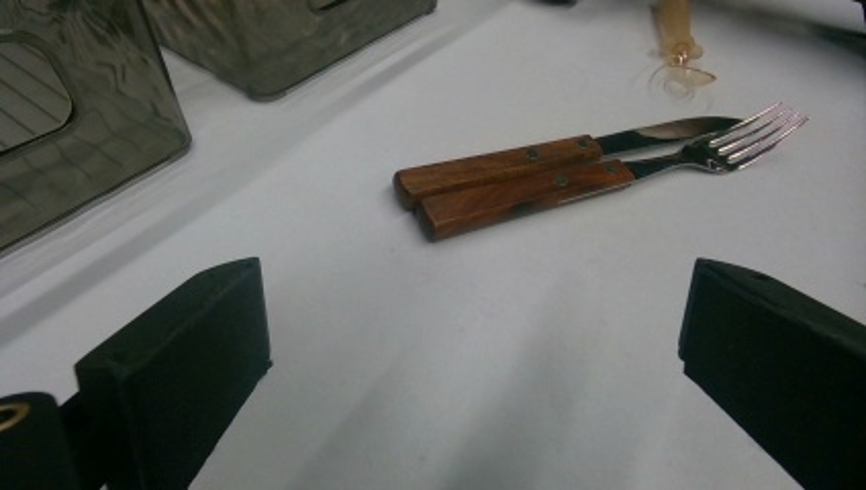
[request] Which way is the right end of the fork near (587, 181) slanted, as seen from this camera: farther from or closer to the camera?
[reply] farther from the camera
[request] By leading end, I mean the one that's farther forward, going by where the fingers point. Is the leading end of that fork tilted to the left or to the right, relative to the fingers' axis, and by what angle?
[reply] 66° to the right
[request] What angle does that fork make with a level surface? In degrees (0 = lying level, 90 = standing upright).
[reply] 2°
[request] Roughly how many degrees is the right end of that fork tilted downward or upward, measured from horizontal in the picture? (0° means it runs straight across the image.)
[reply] 13° upward
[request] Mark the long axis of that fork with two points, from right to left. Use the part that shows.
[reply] (809, 130) and (418, 220)
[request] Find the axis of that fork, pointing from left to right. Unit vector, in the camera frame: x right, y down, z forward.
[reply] [0.91, -0.23, 0.35]
